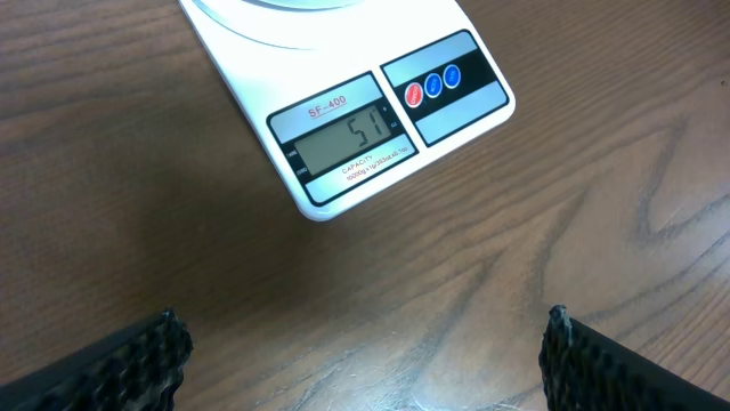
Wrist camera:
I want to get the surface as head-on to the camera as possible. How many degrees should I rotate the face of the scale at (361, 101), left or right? Turn it 13 degrees left
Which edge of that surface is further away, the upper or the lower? Upper
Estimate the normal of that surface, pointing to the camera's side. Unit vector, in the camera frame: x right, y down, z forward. [0.21, -0.18, -0.96]
